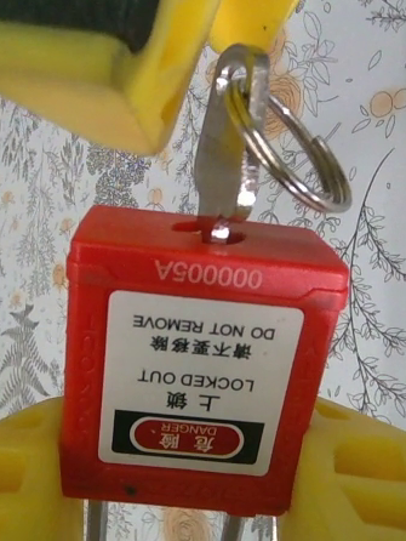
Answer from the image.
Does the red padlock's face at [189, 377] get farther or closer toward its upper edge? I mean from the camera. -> closer
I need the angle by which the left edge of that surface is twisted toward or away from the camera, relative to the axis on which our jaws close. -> 0°
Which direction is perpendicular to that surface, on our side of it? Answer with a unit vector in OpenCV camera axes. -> [0.06, 0.37, -0.93]
